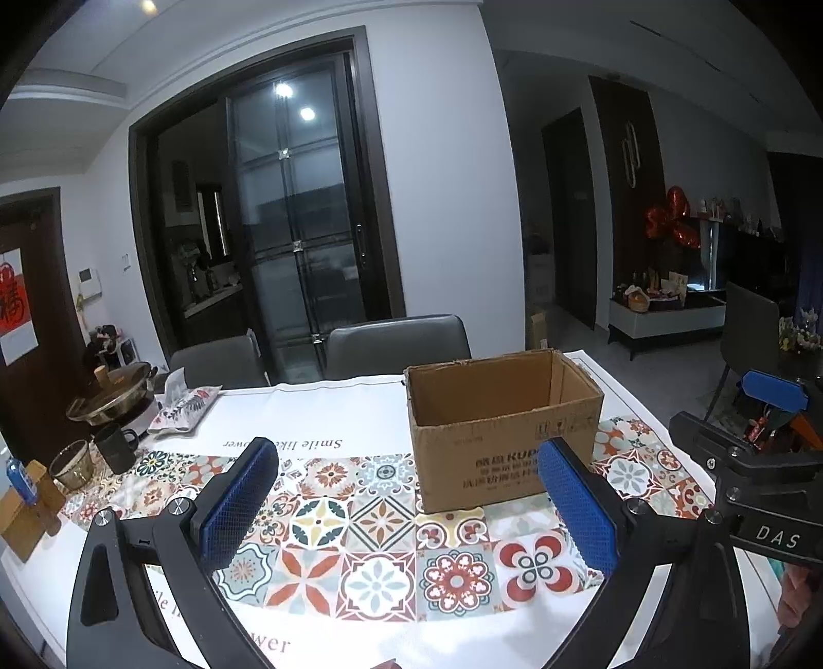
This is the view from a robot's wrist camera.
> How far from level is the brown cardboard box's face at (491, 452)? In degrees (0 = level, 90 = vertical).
89 deg.
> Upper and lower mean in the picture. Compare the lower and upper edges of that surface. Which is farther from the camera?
Lower.
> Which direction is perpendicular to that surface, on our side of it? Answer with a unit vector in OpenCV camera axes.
(0.04, 0.36, -0.93)
